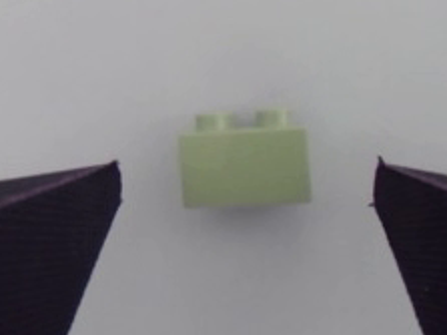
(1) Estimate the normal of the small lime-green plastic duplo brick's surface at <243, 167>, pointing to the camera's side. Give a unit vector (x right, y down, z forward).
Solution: x=-0.12, y=0.16, z=-0.98
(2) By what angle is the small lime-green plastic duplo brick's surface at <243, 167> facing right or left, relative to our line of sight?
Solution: 4° left.
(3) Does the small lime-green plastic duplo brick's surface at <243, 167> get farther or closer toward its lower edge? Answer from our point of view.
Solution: Farther.
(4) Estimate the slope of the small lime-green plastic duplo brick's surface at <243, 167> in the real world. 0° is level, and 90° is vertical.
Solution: 1°.
